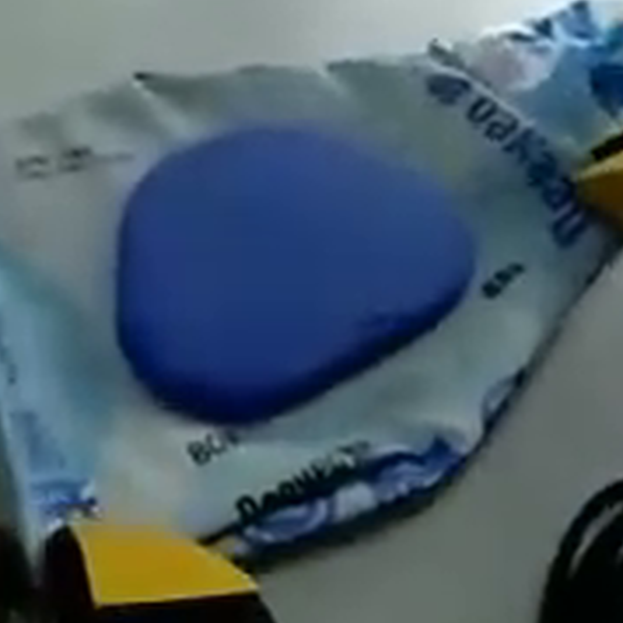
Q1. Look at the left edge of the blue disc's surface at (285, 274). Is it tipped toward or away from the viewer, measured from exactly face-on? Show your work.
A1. Normal (right, down, forward): x=0.31, y=-0.52, z=-0.80
Result: toward

